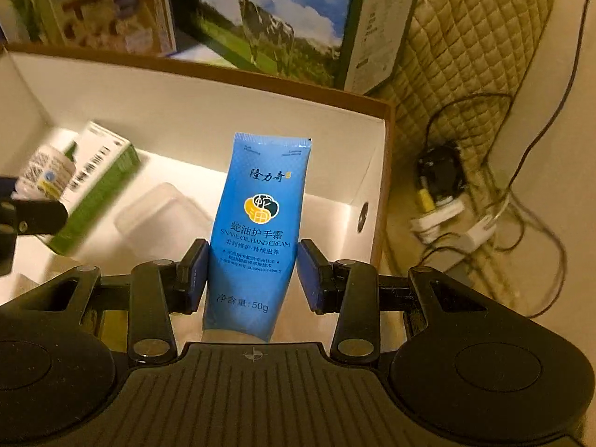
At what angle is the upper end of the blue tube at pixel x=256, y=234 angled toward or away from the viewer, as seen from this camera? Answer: Away from the viewer by 24 deg
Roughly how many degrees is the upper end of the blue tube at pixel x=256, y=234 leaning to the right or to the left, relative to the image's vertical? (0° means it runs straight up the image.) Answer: To the right by 11 deg
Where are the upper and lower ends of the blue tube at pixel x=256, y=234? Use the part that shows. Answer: x=275, y=132 and x=235, y=335
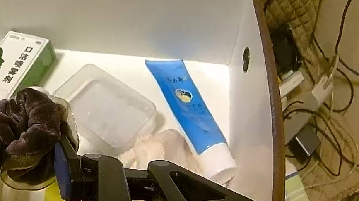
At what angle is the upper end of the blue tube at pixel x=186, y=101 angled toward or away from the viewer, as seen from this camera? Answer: Away from the viewer by 43 deg
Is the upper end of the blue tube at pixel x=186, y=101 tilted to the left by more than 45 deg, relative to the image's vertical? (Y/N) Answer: N
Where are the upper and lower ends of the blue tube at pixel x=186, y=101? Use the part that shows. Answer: x=157, y=52 and x=212, y=152
